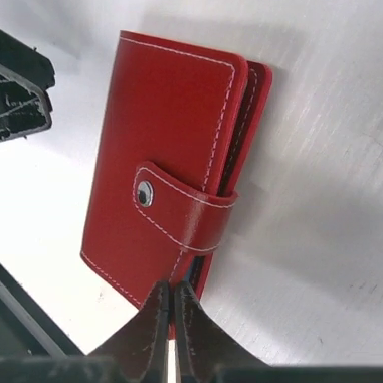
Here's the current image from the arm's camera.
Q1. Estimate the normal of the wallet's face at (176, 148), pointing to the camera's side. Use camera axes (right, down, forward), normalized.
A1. [-0.70, 0.03, -0.72]

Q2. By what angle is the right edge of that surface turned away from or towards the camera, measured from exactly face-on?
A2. towards by 46 deg

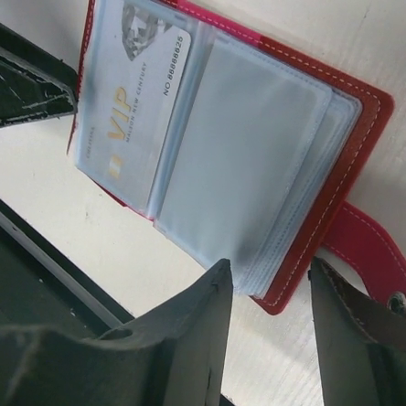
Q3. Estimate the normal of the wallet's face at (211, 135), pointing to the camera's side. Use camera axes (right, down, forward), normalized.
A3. [-0.63, 0.15, -0.76]

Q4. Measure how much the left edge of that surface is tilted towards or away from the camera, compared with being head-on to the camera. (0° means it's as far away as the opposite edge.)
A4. away by 38 deg

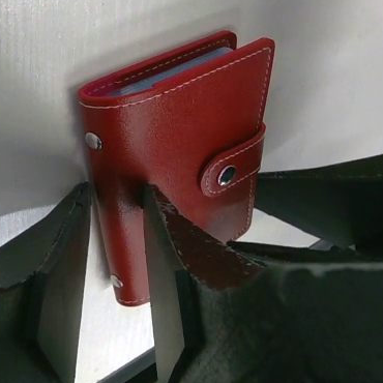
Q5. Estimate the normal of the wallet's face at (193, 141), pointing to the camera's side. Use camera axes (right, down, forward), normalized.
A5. [0.66, 0.51, -0.55]

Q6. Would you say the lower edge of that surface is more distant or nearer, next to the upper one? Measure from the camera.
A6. more distant

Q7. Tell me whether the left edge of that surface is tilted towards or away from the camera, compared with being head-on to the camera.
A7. towards

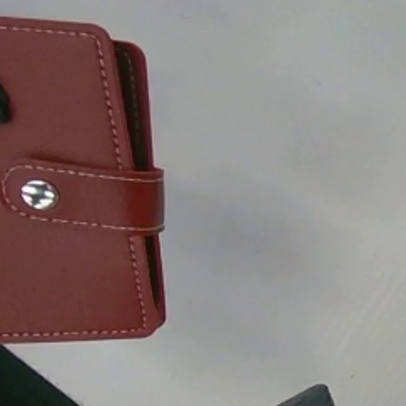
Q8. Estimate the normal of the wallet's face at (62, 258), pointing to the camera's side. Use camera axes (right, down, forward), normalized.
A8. [-0.16, 0.17, -0.97]

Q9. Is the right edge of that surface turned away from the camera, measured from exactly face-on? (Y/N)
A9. N

